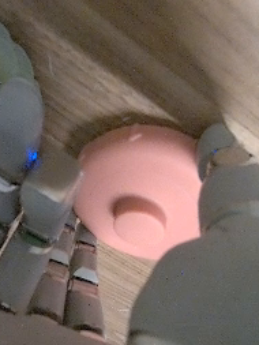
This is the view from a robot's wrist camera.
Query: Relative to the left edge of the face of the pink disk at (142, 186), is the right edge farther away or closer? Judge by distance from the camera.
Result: closer
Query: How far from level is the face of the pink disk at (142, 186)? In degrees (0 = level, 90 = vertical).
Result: 14°
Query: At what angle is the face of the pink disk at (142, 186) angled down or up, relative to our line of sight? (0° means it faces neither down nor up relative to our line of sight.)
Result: 30° down
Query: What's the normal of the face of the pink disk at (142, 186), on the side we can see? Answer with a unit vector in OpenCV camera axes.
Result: (-0.20, 0.46, -0.86)
